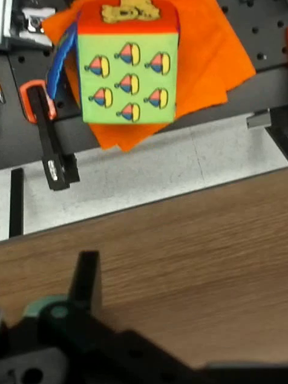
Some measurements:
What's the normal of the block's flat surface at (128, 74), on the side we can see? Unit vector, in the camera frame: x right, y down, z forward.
x=-0.02, y=0.51, z=-0.86
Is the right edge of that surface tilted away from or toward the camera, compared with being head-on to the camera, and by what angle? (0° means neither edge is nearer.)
Toward by 3 deg.
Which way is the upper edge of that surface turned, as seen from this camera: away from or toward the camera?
Toward.
